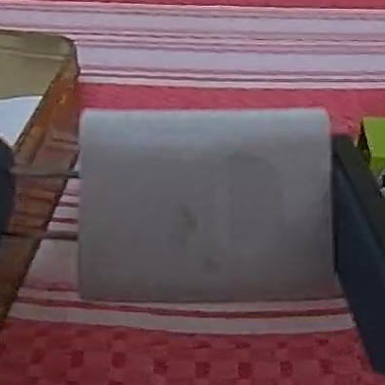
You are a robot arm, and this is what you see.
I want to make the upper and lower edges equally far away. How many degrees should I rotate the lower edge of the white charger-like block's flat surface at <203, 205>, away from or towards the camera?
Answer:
turn it away from the camera by 2 degrees
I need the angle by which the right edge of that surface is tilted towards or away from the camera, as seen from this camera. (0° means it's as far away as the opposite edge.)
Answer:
away from the camera by 3 degrees
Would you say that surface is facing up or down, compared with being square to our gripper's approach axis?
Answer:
up
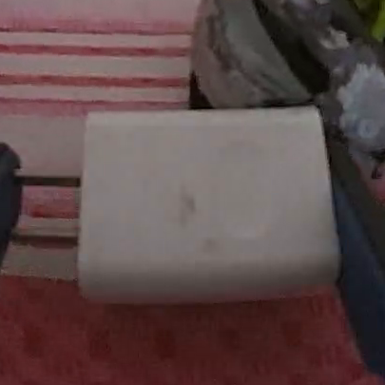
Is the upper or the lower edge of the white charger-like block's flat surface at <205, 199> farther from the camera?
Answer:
the upper edge
